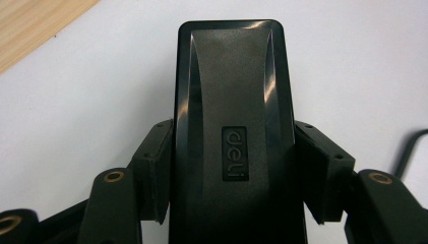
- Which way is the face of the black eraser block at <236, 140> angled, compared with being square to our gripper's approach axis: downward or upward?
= upward
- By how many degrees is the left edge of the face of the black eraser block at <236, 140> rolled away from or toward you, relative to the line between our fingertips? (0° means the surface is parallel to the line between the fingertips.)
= 1 deg away from me
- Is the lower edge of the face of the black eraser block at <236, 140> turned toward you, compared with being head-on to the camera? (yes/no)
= yes
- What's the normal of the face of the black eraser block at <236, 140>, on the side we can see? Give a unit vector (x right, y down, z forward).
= (-0.01, -0.28, -0.96)
